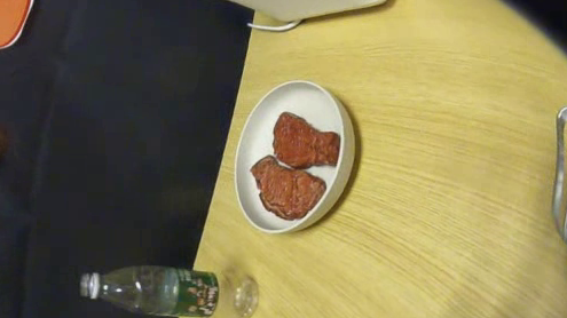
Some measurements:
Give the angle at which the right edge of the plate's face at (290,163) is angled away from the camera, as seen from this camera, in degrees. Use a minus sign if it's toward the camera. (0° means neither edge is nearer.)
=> -51
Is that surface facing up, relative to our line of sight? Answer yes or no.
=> yes
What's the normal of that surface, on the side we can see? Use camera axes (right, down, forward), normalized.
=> (-0.77, -0.24, -0.60)
